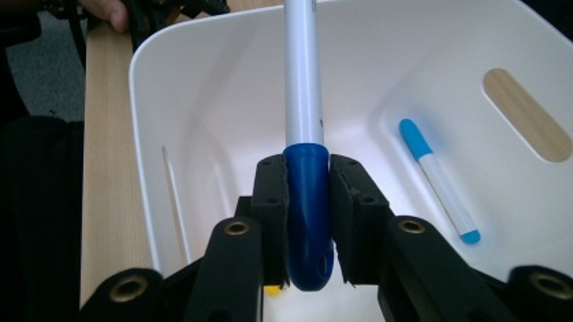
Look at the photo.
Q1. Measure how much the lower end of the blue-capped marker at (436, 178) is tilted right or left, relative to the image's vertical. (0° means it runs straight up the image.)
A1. right by 30°

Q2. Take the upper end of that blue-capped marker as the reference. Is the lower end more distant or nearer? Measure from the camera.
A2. nearer

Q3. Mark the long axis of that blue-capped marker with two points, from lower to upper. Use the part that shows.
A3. (474, 243) and (402, 120)

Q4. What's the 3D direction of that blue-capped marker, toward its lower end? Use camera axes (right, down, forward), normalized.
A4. x=0.30, y=0.85, z=-0.43

